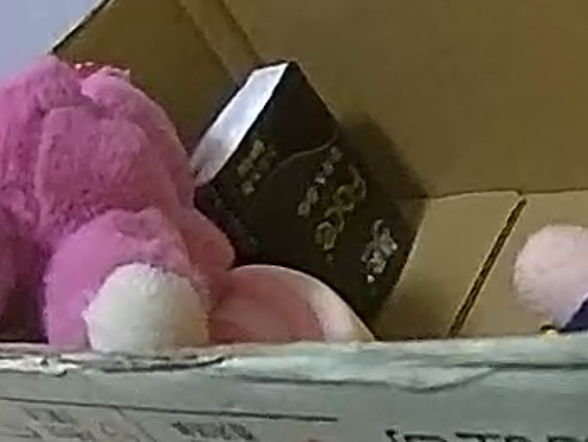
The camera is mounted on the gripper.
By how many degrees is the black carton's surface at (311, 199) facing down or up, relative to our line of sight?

up by 9°

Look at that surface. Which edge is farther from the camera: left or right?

right

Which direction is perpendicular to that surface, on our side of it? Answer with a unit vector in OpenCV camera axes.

x=0.69, y=-0.10, z=-0.72

